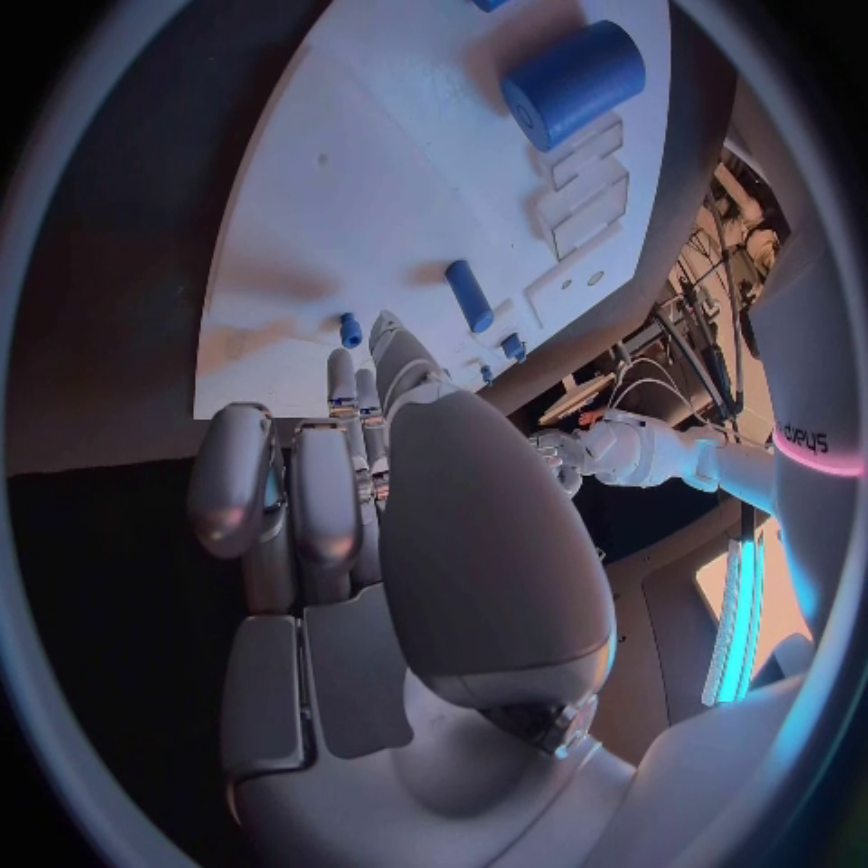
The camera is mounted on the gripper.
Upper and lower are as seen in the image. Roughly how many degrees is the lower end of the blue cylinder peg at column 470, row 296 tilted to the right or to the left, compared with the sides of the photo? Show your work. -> Ends: lower column 485, row 330; upper column 453, row 263
Result: 26 degrees right
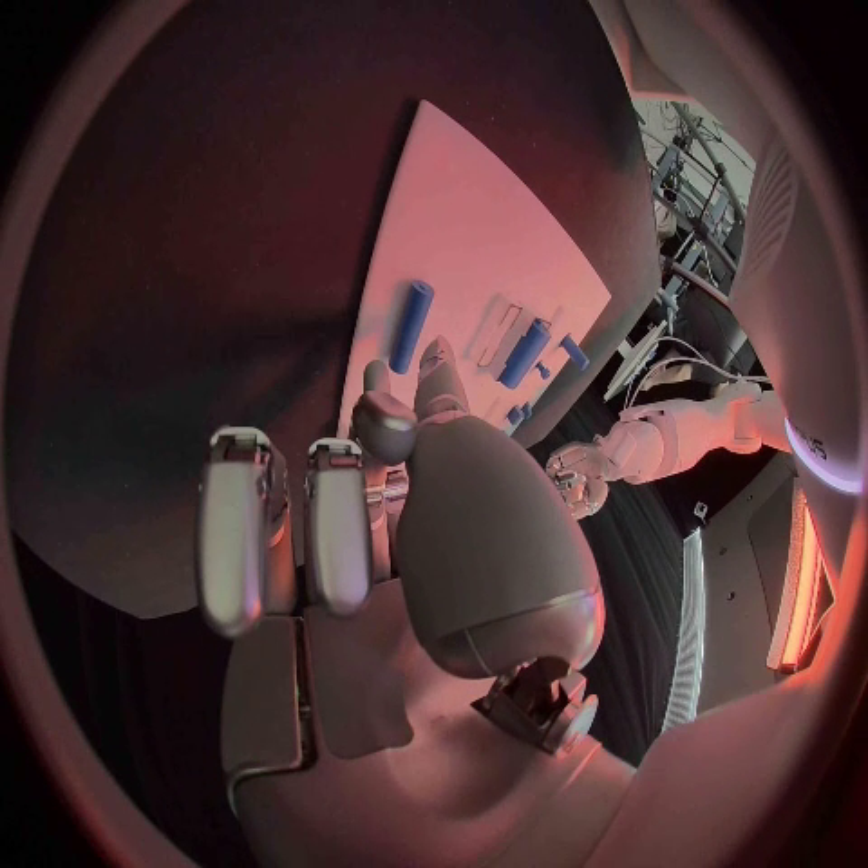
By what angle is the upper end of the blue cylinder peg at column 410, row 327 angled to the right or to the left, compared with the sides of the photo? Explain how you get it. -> Ends: upper column 424, row 283; lower column 396, row 372
Result: 18 degrees right
